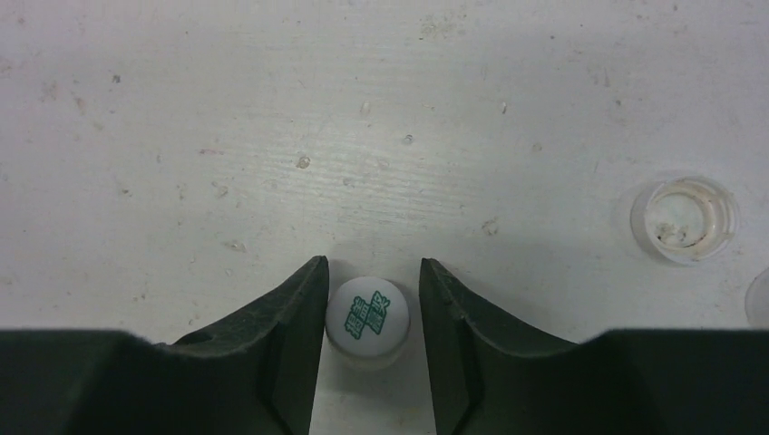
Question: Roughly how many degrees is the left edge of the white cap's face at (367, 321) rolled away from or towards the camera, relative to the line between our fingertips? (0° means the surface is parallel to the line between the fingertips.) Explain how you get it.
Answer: Normal (right, down, forward): [-0.01, -0.30, -0.96]
Line between the fingertips: [1.00, 0.00, 0.01]
Result: 1 degree away

